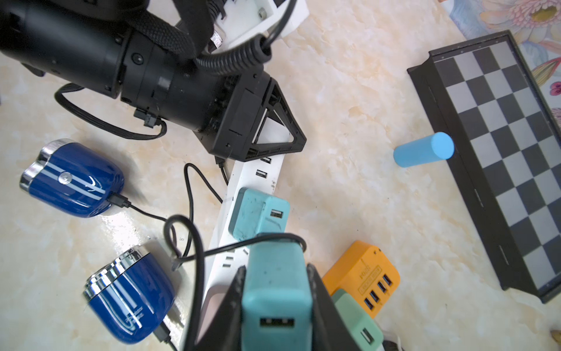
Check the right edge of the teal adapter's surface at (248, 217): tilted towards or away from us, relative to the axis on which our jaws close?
Towards
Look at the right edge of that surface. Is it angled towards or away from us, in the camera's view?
Towards
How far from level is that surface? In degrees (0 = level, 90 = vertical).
41°
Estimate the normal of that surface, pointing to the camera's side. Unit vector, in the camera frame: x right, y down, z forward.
[-0.49, -0.20, -0.85]
